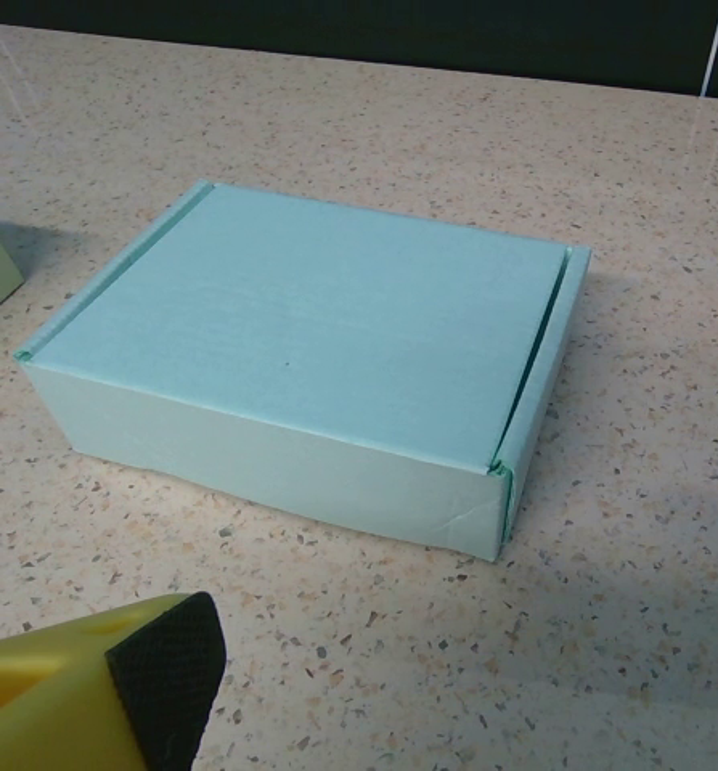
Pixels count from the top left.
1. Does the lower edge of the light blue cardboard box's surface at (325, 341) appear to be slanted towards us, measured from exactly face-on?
Yes
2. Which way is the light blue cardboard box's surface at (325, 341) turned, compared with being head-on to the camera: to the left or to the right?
To the left
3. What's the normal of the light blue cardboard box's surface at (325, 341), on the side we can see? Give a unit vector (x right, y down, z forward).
(-0.16, -0.65, -0.74)
